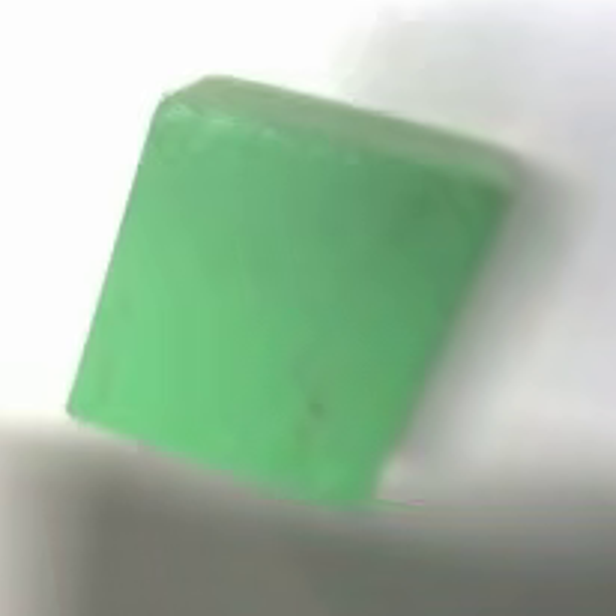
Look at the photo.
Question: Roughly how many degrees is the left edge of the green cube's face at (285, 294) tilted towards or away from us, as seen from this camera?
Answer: away from us by 3°

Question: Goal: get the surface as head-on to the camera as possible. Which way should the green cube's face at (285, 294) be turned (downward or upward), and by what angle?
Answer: turn it upward by 10°

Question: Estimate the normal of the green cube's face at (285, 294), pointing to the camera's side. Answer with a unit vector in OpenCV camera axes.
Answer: (-0.04, 0.19, -0.98)

